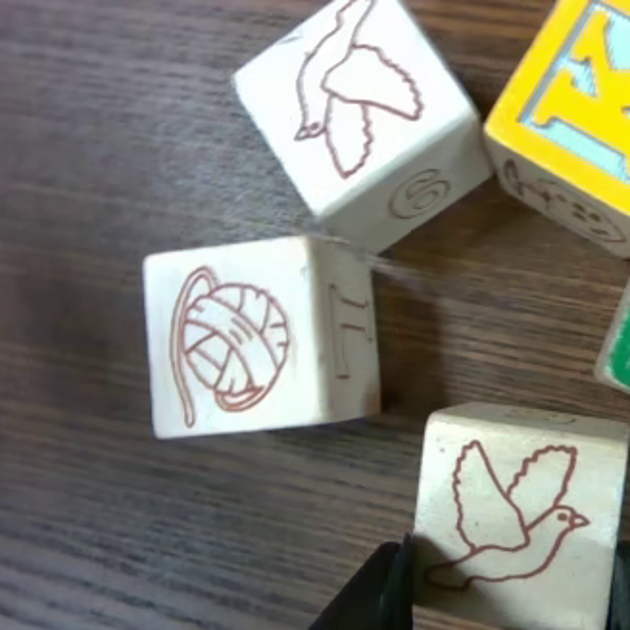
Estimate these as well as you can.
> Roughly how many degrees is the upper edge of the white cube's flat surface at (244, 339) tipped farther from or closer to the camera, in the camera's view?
Farther by 4 degrees
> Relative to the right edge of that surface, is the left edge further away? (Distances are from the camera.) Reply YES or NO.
YES
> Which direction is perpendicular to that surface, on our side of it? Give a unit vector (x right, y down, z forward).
x=-0.40, y=-0.10, z=-0.91
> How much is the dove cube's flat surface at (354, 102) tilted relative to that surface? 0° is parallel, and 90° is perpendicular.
0 degrees
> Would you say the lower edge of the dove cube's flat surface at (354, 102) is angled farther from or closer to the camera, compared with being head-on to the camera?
Closer
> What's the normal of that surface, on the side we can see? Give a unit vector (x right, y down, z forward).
x=-0.40, y=-0.10, z=-0.91
